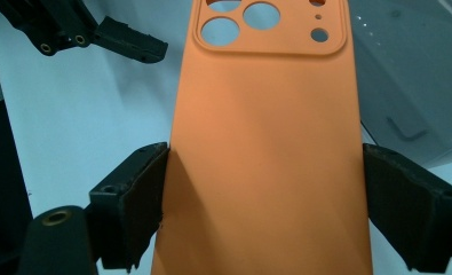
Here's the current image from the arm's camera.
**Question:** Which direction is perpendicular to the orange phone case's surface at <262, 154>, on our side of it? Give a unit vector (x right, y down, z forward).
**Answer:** x=-0.08, y=-0.25, z=-0.97

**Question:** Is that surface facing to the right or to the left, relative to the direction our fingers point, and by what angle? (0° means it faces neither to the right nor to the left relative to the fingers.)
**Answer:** to the left by 3°

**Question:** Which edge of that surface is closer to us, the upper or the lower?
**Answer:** the lower edge

